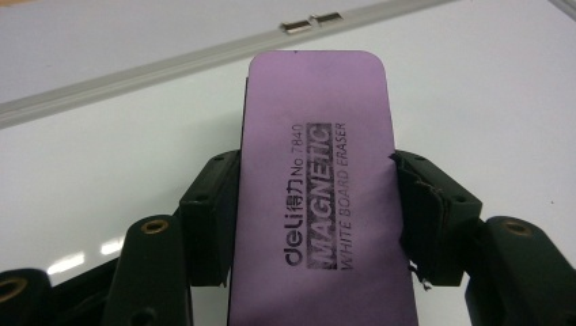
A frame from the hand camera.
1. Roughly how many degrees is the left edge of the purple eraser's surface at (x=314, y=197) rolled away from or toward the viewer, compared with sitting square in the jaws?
away by 1°
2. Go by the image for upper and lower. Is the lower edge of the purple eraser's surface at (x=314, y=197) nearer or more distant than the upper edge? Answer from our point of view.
nearer
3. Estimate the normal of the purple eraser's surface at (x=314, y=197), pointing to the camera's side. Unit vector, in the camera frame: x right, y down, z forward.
(-0.01, -0.36, -0.93)
